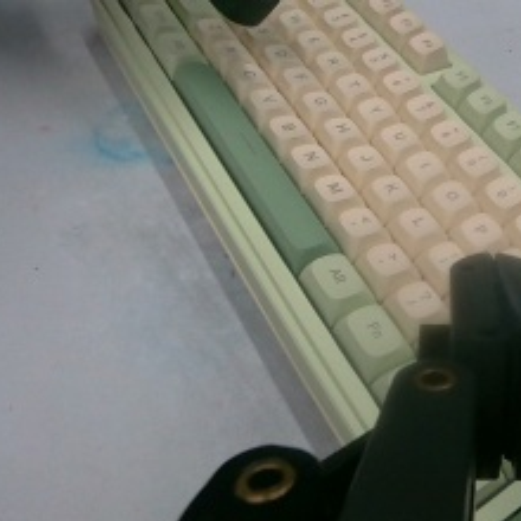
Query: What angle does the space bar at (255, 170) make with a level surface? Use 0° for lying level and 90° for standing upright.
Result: 0°
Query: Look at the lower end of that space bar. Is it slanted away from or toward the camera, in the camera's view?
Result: Toward the camera
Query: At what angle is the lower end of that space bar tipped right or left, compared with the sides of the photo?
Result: 34° right
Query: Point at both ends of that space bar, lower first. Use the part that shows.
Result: (317, 263) and (183, 64)
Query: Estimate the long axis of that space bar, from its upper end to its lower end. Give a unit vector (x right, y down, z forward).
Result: [0.40, 0.70, -0.59]
